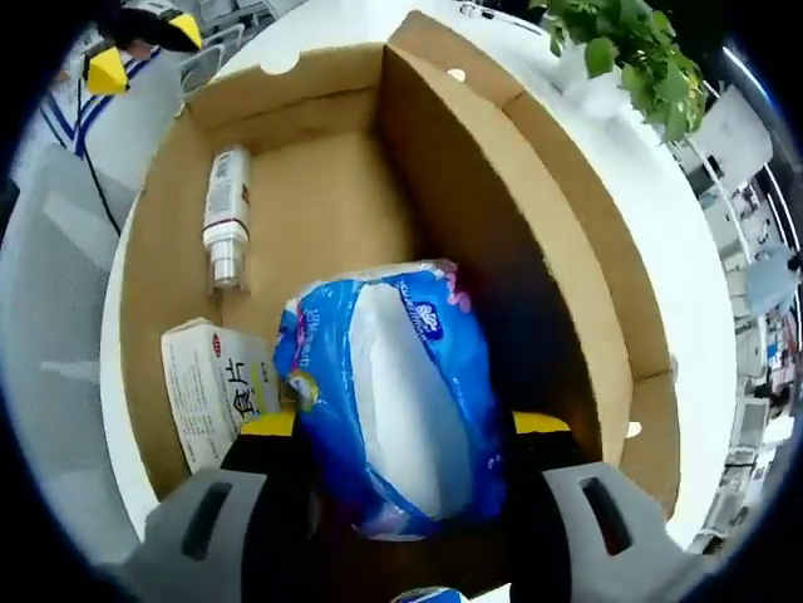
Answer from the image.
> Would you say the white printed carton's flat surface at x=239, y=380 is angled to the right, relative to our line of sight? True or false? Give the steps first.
Normal (right, down, forward): x=0.96, y=-0.26, z=0.10
Result: True.
